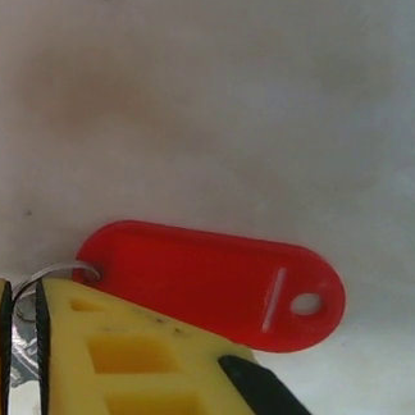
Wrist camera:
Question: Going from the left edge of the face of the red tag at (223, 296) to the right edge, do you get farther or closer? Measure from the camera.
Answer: farther

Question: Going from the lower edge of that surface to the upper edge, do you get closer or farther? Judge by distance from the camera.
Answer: closer

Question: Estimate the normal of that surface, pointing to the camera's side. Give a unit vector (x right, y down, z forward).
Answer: (0.18, 0.40, -0.90)

